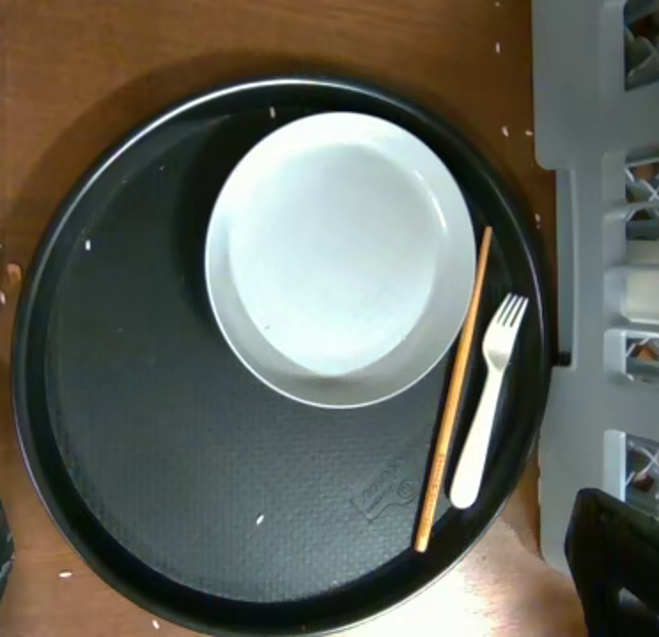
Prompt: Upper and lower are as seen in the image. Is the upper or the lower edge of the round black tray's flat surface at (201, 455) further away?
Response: lower

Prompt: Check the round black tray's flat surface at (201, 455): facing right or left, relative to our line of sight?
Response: right

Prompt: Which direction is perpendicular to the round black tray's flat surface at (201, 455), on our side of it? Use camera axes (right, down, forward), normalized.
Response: [0.37, 0.08, -0.93]

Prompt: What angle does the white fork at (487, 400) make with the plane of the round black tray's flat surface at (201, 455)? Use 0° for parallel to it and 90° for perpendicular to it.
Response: 0°

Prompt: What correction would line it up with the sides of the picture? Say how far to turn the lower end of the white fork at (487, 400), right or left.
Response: turn it right by 13°

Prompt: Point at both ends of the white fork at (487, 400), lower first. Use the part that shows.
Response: (461, 509) and (513, 294)

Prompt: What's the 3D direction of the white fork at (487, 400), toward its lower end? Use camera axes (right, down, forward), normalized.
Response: [-0.23, 0.97, -0.02]

